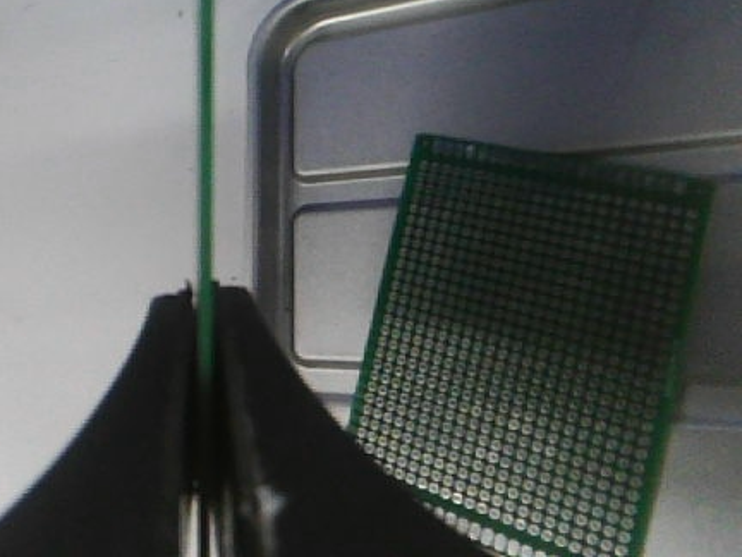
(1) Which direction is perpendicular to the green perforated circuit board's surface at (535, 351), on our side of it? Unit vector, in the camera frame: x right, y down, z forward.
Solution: (-0.36, -0.08, -0.93)
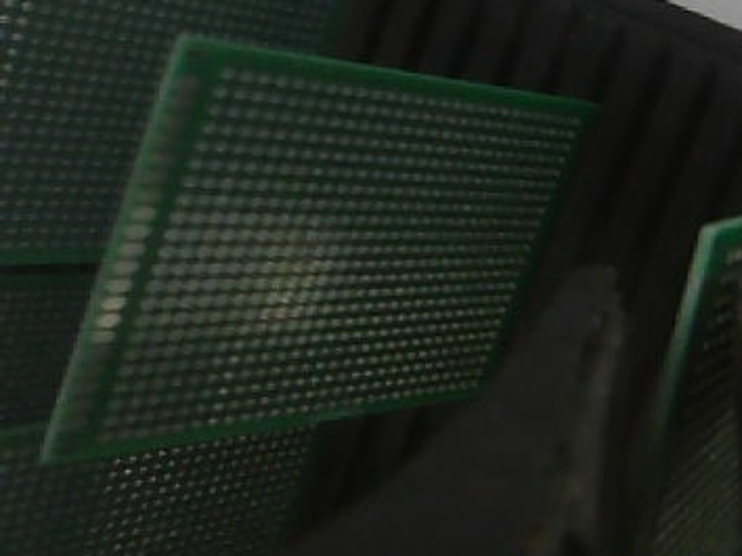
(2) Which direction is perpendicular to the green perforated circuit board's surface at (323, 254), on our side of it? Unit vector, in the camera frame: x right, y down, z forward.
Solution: (0.53, 0.43, -0.73)
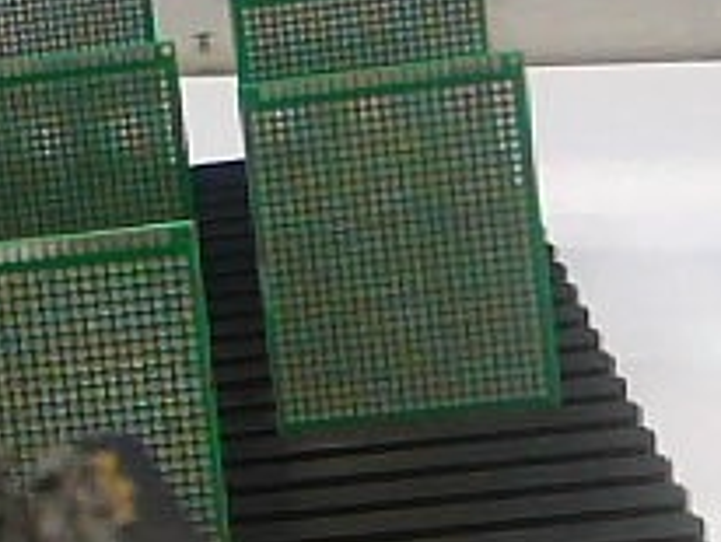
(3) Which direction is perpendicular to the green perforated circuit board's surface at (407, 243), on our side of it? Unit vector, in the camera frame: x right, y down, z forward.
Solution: (0.18, 0.16, -0.97)
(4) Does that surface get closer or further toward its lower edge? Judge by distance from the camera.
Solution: Further
